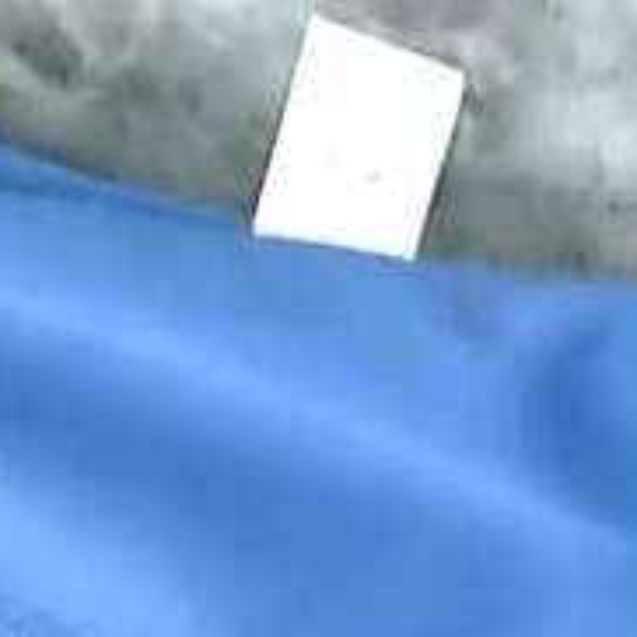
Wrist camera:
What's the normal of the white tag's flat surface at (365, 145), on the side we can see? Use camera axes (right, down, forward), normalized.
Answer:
x=-0.13, y=0.19, z=-0.97
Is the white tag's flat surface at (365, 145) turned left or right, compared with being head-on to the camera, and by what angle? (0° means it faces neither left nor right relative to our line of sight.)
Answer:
6 deg left
